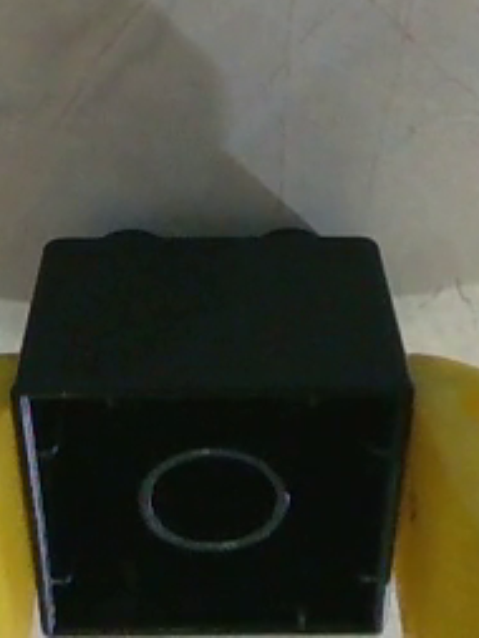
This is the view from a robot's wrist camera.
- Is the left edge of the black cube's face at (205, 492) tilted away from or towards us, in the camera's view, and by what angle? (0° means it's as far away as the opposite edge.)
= 1 deg towards
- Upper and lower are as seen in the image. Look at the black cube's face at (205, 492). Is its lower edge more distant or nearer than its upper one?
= more distant
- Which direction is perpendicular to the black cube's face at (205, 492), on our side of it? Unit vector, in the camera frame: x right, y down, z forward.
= (0.04, 0.59, -0.81)
